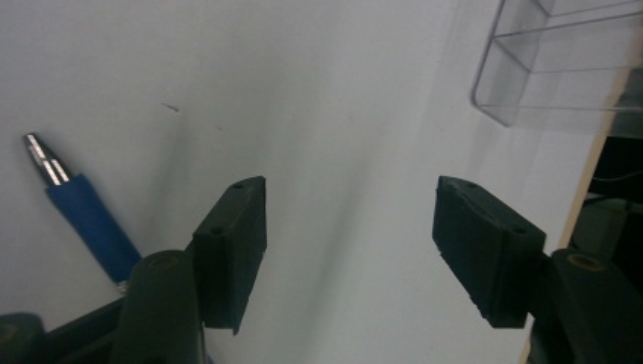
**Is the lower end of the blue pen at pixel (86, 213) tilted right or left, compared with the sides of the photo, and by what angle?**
36° right.

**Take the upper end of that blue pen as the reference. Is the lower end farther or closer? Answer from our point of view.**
Farther.

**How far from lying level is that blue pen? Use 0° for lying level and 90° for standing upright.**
5°.

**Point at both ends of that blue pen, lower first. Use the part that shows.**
(136, 283) and (28, 134)

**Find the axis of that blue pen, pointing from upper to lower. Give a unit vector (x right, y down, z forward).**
x=0.36, y=0.87, z=0.35

